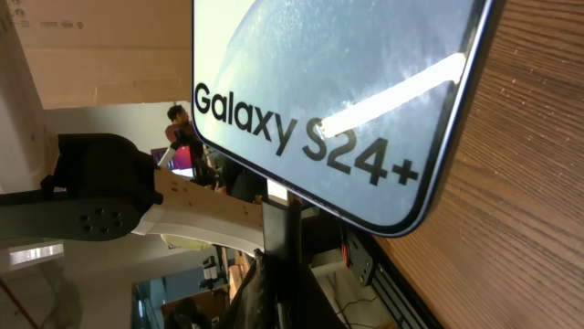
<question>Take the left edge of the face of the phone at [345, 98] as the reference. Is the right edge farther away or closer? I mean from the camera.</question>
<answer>Closer</answer>
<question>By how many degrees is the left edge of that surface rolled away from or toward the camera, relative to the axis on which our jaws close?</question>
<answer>39° away</answer>
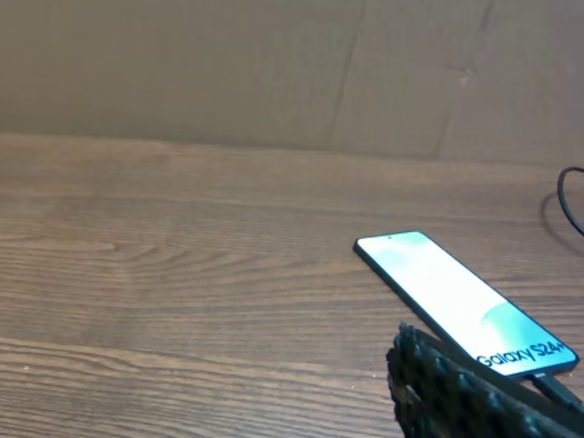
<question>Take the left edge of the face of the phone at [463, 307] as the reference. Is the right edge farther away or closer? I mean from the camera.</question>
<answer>Farther away</answer>
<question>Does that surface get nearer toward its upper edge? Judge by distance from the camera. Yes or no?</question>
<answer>No</answer>
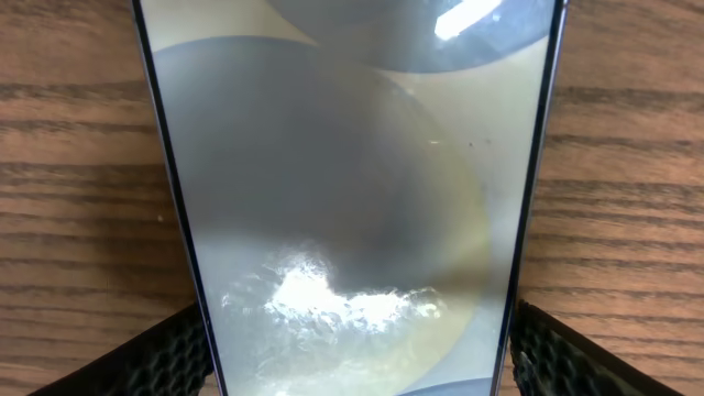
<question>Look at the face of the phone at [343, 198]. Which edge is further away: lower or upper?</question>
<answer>Lower</answer>
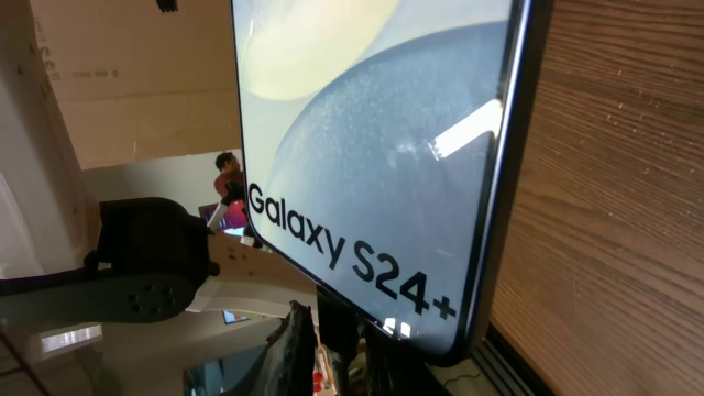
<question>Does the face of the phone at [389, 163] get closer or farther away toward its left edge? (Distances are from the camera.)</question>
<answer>Farther away</answer>
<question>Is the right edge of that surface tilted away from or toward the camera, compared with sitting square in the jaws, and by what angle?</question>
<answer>44° toward</answer>
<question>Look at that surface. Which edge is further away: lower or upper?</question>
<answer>Lower</answer>
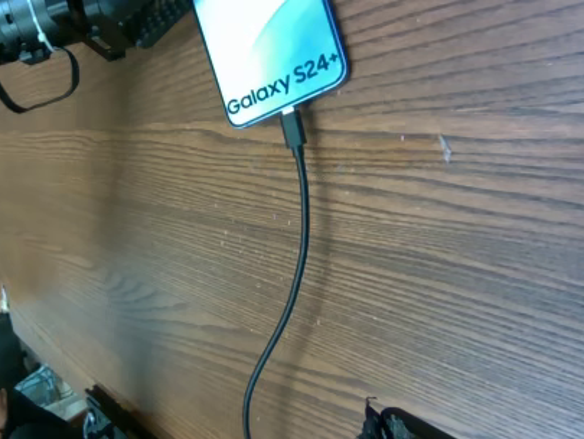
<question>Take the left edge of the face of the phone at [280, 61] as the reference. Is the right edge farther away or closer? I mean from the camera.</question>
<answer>Closer</answer>
